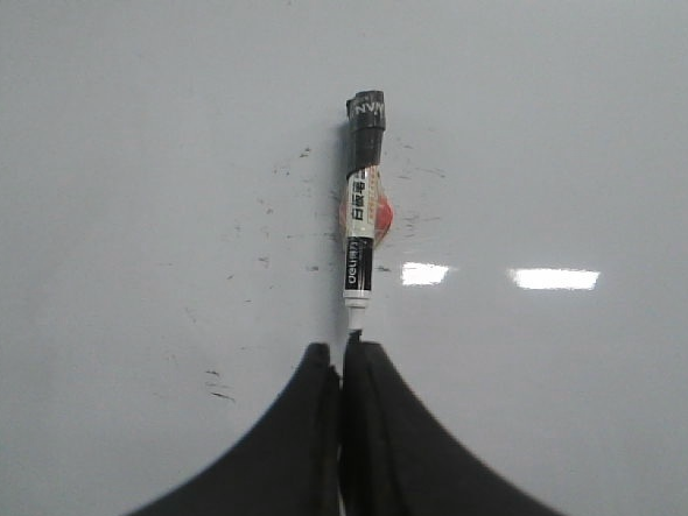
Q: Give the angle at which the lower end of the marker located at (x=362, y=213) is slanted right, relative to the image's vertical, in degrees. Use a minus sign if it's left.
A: -4
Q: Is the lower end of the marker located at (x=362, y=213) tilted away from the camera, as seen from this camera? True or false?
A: false
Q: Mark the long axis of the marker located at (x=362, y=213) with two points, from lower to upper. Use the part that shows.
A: (x=354, y=331) and (x=370, y=90)
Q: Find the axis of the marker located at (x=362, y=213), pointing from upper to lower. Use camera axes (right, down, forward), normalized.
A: (-0.07, 0.99, -0.10)
